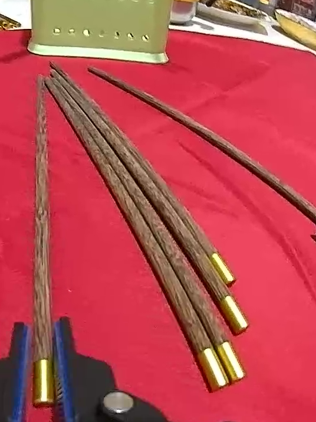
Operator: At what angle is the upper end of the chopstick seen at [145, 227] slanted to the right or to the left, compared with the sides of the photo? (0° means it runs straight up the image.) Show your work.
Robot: Ends: upper [49, 76]; lower [226, 385]
Result: 30 degrees left.
